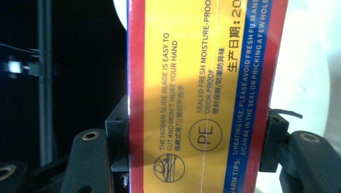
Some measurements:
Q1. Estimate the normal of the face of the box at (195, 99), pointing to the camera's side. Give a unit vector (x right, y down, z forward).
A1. [-0.01, 0.24, -0.97]

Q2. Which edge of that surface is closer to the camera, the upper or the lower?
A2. Upper

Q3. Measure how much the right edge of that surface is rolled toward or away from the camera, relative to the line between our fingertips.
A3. Toward by 1°

